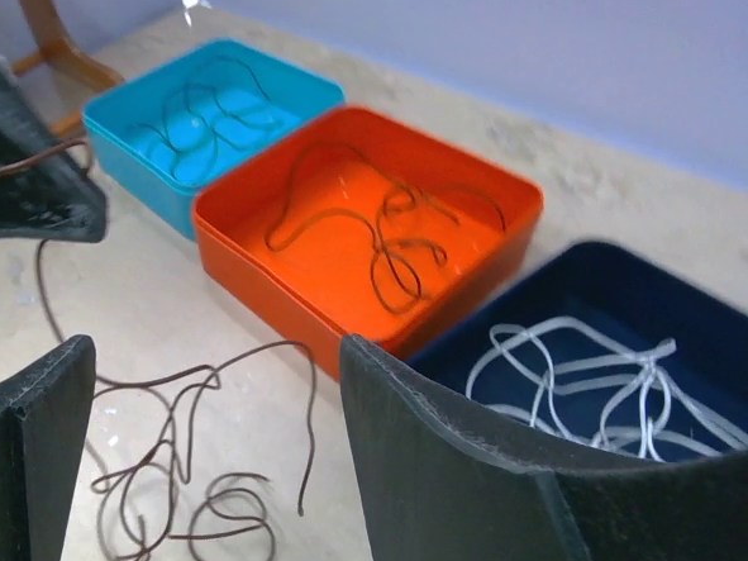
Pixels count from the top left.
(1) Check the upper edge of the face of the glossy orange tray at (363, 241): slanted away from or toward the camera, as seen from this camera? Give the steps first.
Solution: Normal (right, down, forward): (0.07, -0.65, -0.76)
Result: away
